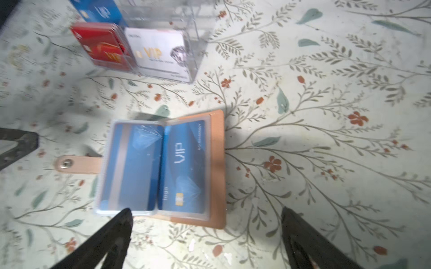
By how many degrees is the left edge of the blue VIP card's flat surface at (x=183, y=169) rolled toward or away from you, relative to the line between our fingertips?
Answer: Away from me by 24°.
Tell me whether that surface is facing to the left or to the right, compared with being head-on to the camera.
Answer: To the left.
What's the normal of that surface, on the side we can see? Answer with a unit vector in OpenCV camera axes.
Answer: x=-0.35, y=-0.29, z=-0.89
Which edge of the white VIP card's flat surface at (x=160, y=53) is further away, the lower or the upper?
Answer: The lower edge.
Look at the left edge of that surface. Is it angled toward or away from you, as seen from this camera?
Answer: Away from me.
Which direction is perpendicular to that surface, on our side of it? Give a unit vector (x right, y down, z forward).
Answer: x=-0.37, y=0.71, z=-0.61
